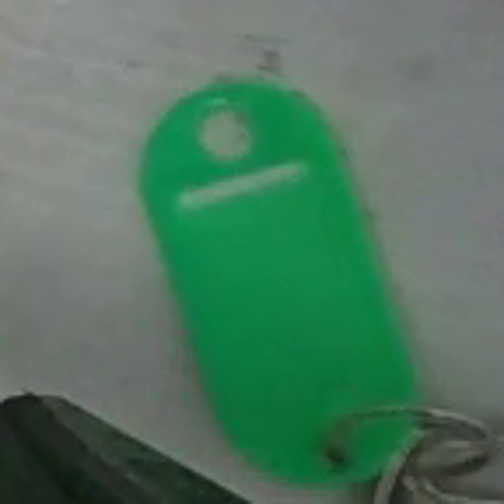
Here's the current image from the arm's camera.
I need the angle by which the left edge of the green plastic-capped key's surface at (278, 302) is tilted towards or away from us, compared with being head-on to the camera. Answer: away by 2 degrees
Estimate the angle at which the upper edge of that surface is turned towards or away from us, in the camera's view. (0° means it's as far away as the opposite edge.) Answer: towards by 13 degrees
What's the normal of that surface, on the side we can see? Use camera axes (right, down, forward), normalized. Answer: x=-0.04, y=0.19, z=-0.98
